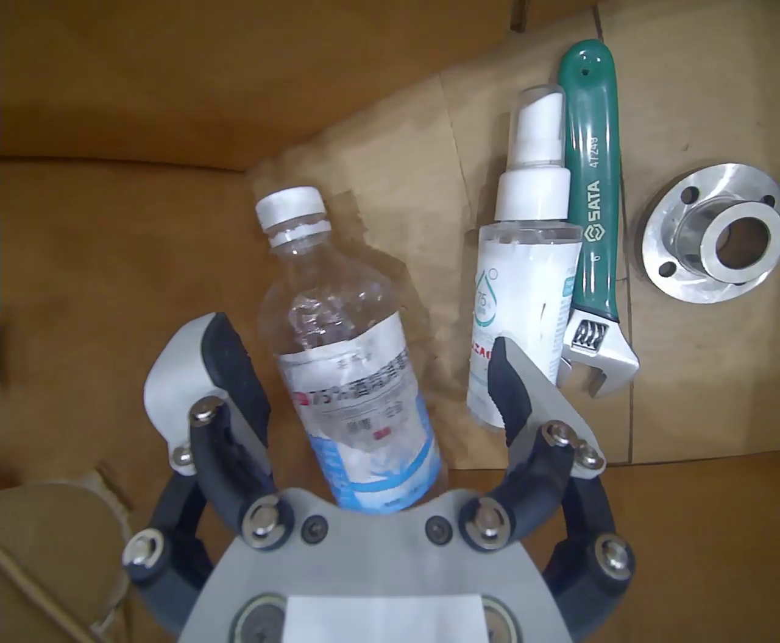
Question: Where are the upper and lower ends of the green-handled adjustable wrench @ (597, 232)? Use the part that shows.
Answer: (588, 39) and (592, 397)

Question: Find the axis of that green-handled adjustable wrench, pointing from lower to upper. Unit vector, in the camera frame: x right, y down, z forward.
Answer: [-0.19, -0.94, -0.30]

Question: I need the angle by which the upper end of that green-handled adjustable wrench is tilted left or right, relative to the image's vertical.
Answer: 1 degree left

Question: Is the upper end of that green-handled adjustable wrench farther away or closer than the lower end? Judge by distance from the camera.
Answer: closer

